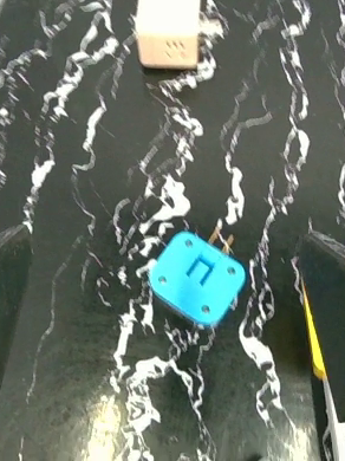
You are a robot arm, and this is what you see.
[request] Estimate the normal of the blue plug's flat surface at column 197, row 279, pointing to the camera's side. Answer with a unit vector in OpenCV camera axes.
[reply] [-0.04, -0.36, -0.93]
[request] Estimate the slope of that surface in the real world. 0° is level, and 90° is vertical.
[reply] 0°.
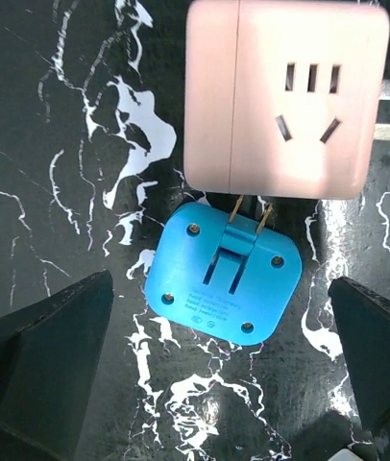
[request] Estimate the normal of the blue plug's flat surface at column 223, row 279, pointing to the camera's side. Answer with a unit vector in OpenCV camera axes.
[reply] [-0.13, 0.28, -0.95]
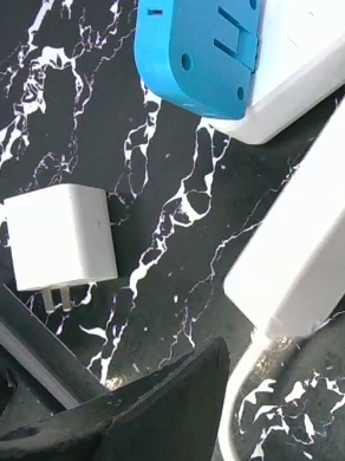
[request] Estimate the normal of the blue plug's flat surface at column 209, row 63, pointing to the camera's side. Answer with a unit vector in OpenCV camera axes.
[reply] [0.69, 0.14, -0.71]
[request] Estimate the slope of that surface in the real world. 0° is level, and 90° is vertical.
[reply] 84°.
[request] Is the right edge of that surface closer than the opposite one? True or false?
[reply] False.
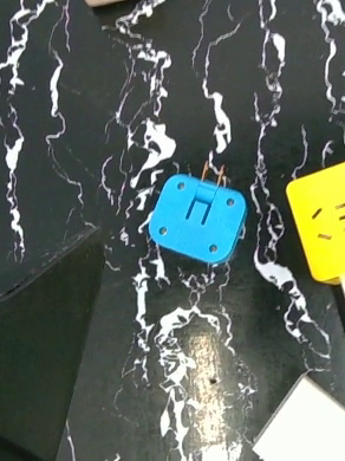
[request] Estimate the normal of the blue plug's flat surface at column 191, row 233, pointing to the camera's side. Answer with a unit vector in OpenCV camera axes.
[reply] [-0.25, -0.18, -0.95]
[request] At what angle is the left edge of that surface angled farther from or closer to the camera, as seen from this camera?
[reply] Farther by 12°.
